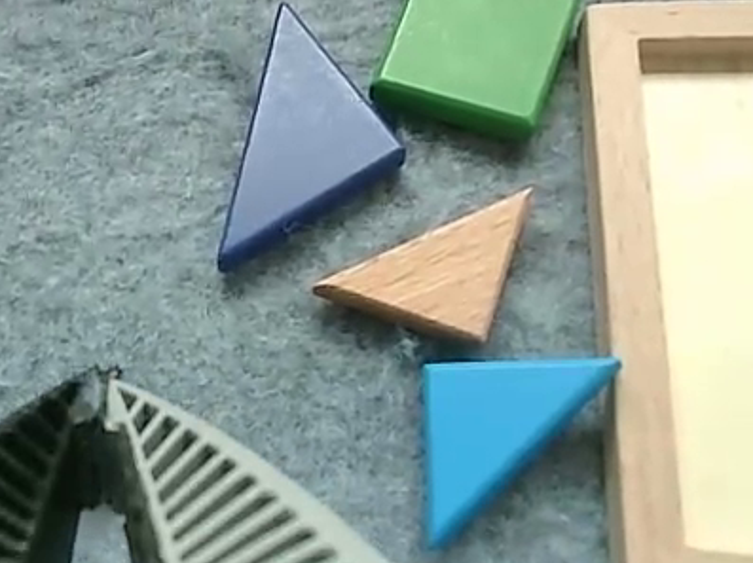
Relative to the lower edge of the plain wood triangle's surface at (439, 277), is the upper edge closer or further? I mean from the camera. Further.
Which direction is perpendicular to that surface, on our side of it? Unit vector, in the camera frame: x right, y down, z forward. x=0.06, y=-0.31, z=-0.95
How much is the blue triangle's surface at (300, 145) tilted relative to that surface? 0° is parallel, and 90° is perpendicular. 1 degree.
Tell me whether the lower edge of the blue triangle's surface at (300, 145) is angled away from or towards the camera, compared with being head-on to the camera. Towards the camera.
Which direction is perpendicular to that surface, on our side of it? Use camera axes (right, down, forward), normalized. x=0.08, y=-0.31, z=-0.95
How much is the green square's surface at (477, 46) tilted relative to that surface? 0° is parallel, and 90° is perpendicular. 1 degree.
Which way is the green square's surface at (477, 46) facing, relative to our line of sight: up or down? Up.
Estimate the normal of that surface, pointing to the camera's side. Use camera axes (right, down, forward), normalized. x=0.06, y=-0.31, z=-0.95
